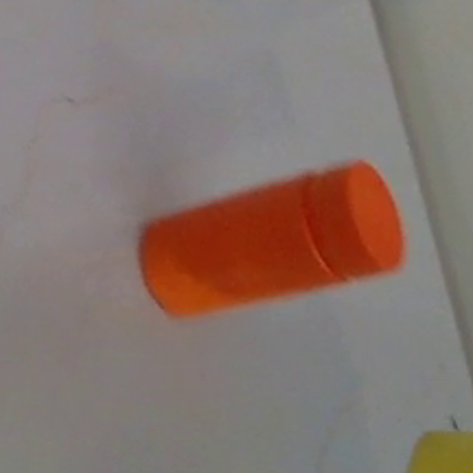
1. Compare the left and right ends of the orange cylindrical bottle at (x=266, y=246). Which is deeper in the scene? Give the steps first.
Ends: right (x=397, y=212); left (x=144, y=278)
Axis, left to right (right, down, forward): x=0.84, y=-0.25, z=-0.48
Result: Left
